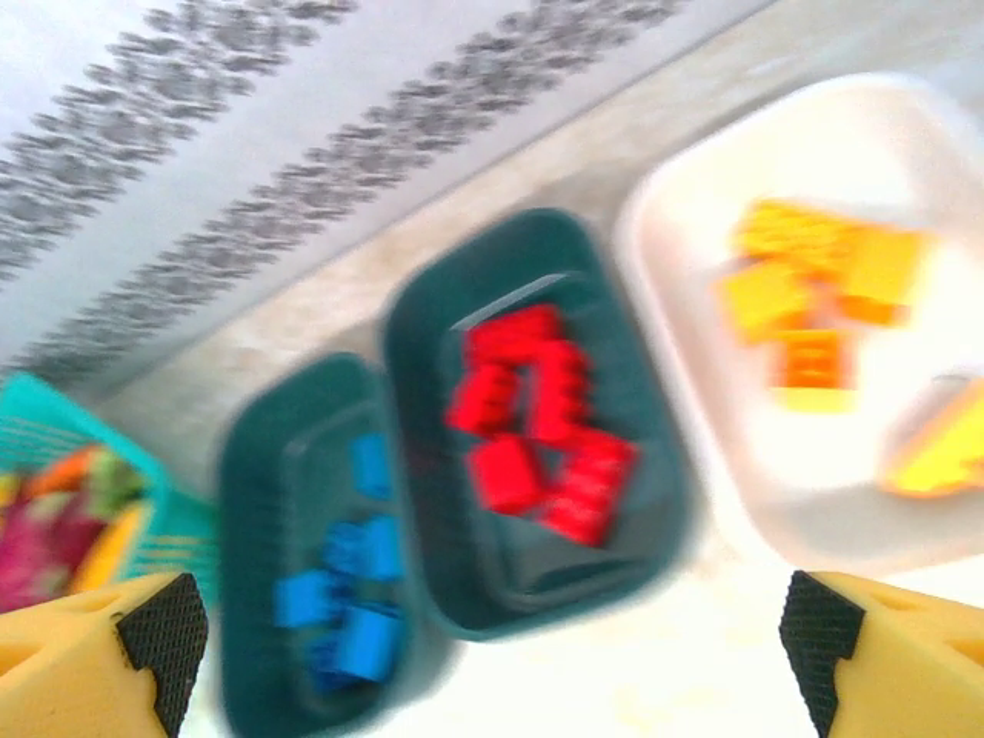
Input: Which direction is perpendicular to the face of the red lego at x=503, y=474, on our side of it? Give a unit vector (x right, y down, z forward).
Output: x=-0.47, y=-0.34, z=-0.82
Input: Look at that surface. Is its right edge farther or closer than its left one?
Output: Closer
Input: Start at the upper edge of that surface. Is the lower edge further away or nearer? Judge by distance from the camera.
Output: Nearer
